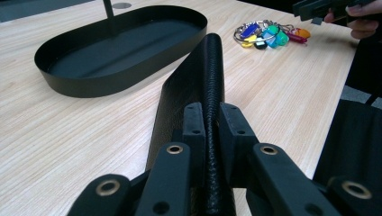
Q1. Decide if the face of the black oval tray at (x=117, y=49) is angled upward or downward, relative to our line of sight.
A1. up

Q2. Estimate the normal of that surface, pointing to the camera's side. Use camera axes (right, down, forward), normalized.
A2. x=0.05, y=-0.69, z=-0.72

